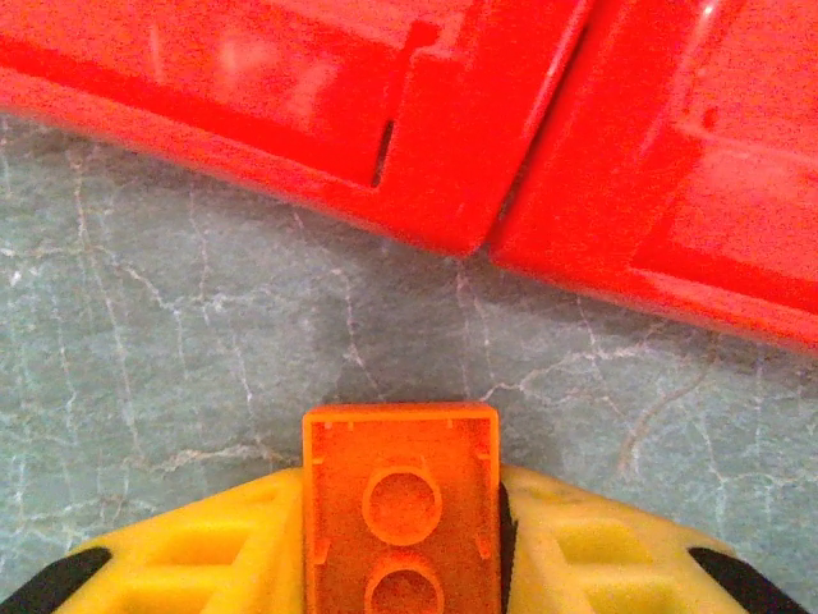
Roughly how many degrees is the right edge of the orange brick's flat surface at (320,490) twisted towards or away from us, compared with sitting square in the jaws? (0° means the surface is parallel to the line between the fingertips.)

Away by 2 degrees.

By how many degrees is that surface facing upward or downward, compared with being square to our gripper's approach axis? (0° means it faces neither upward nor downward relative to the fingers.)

Up by 29 degrees.

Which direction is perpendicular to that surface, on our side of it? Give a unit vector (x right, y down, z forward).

x=0.01, y=-0.06, z=-1.00

